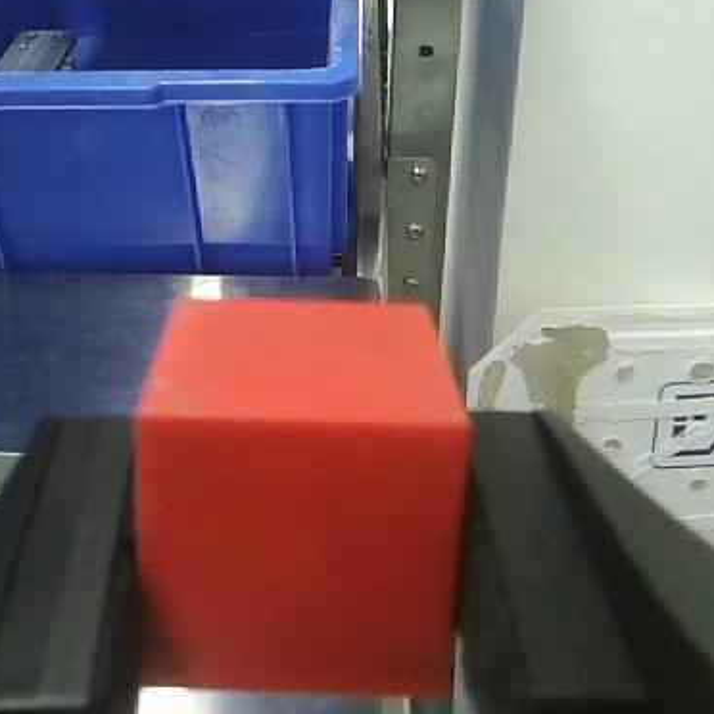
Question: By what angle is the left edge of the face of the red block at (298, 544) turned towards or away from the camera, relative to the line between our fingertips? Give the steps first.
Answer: Normal (right, down, forward): (0.11, 0.53, -0.84)
Line between the fingertips: (1.00, 0.01, 0.09)
Result: Towards by 3 degrees

